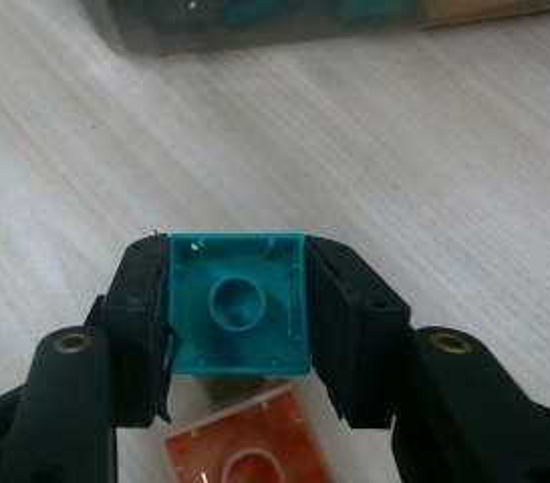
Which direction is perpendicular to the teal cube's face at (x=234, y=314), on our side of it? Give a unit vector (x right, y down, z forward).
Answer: (0.16, -0.29, -0.94)
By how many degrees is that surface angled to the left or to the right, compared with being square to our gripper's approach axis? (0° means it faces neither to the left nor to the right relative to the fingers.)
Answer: left by 1 degree
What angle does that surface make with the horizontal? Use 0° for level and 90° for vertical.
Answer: 5 degrees
